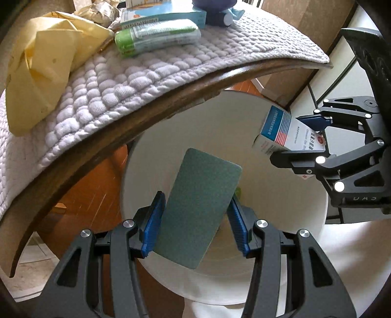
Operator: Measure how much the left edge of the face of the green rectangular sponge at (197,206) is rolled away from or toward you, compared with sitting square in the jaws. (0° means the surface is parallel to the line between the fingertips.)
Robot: 6 deg away from me
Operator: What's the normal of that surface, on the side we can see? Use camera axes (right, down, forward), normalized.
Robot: (-0.08, -0.13, -0.99)
